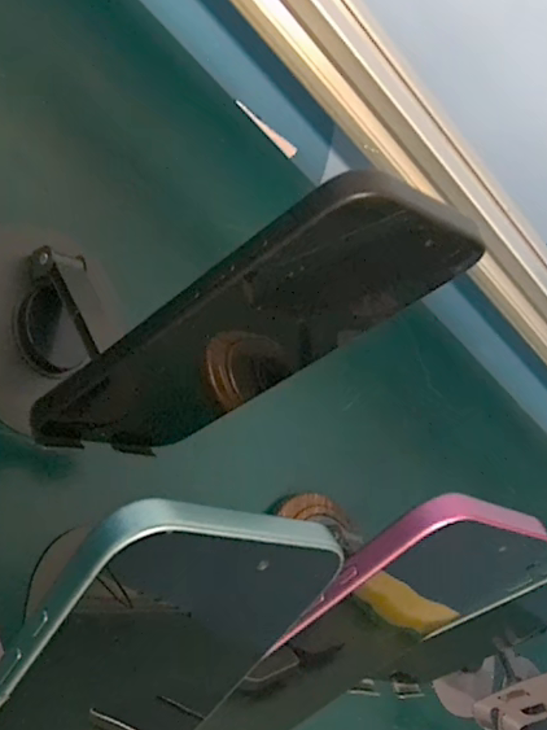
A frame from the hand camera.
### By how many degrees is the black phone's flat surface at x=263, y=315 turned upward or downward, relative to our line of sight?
down by 62°

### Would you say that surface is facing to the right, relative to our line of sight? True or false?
true

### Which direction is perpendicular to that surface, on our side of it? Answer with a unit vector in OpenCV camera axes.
x=0.23, y=0.88, z=-0.40

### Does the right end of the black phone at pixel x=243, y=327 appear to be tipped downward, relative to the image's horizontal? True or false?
false

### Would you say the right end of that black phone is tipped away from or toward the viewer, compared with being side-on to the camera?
toward

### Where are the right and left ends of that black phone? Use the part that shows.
x=460, y=192 and x=43, y=453

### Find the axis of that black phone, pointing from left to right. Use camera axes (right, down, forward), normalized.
x=0.78, y=-0.42, z=-0.47

